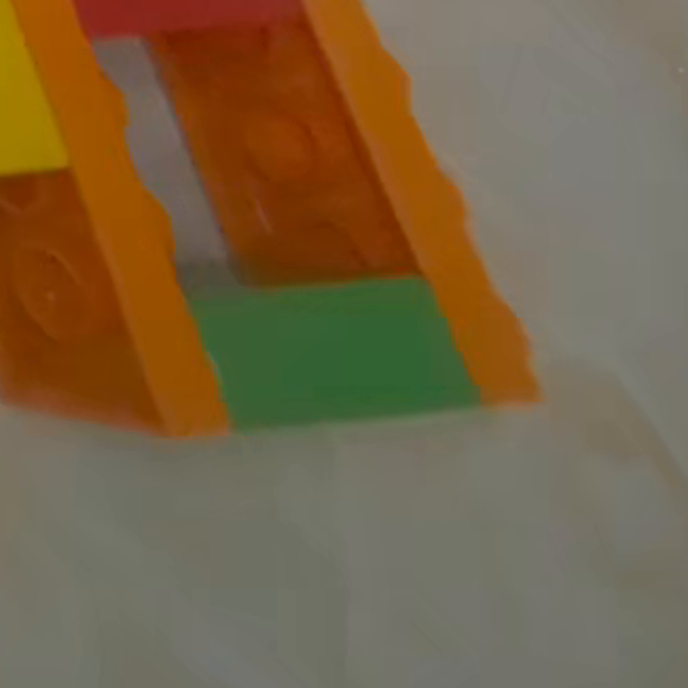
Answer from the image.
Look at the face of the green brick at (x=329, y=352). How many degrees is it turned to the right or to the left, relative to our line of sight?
43° right

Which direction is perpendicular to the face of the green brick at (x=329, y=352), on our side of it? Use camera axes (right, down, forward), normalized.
(0.69, -0.04, -0.72)

